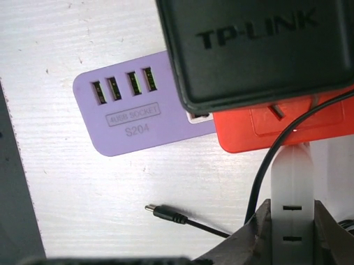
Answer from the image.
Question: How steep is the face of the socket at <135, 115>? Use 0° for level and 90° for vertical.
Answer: 3°

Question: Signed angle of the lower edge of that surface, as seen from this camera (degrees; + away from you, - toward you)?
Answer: 6

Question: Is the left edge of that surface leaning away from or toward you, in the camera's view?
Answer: Away

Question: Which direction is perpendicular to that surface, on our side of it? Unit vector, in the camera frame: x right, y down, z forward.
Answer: x=-0.44, y=0.13, z=-0.89

